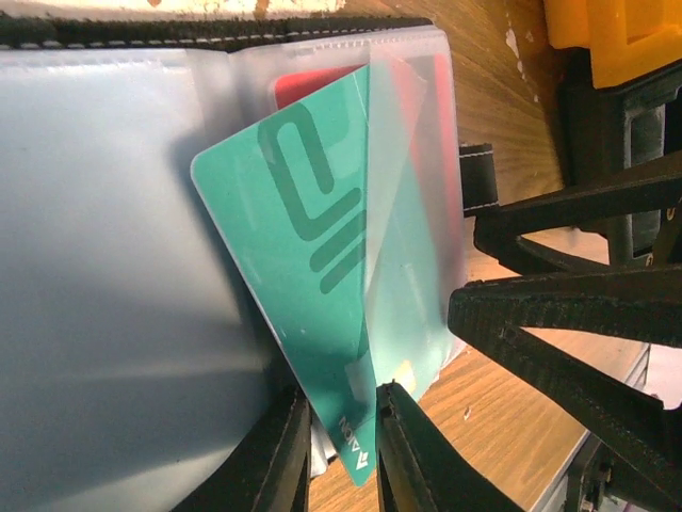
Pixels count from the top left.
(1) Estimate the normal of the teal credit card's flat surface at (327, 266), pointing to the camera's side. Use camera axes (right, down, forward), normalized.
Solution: (0.70, 0.12, -0.70)
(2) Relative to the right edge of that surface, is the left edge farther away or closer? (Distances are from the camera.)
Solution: Closer.
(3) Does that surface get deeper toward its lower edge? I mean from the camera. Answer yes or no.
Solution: Yes.
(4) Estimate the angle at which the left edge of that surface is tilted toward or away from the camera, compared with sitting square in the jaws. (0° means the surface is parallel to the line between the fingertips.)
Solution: 45 deg toward.
